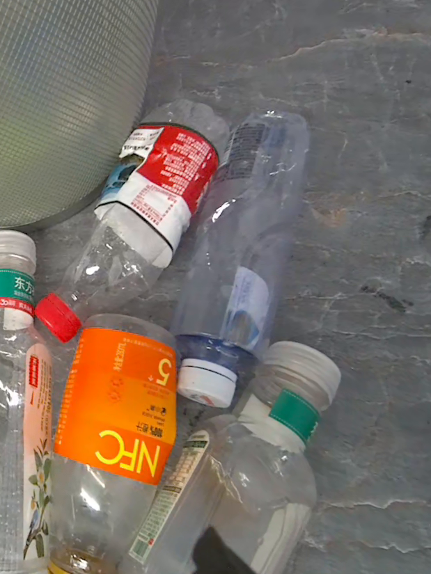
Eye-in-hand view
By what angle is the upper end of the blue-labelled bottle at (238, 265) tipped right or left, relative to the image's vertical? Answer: Right by 15°.
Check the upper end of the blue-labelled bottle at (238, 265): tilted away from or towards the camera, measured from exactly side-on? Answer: Away.
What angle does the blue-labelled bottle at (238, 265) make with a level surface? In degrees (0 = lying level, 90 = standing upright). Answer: 4°.
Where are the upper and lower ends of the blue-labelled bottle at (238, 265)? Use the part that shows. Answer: (279, 112) and (201, 403)
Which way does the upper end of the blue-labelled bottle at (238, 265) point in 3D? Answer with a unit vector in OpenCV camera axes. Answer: [0.24, -0.92, 0.31]
